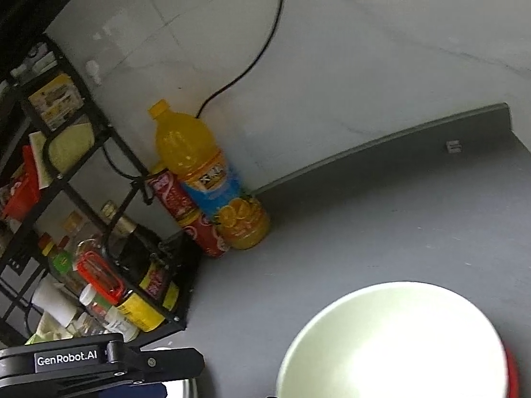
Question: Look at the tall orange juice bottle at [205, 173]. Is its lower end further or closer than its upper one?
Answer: Further.

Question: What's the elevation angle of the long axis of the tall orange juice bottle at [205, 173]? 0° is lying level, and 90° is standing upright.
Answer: 85°.

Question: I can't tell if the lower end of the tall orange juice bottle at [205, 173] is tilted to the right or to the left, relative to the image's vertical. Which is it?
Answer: To the right.

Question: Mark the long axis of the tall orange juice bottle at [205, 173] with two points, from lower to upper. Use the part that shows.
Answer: [256, 243] and [157, 102]

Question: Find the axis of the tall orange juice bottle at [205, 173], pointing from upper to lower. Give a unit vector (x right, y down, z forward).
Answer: x=0.53, y=0.78, z=0.34

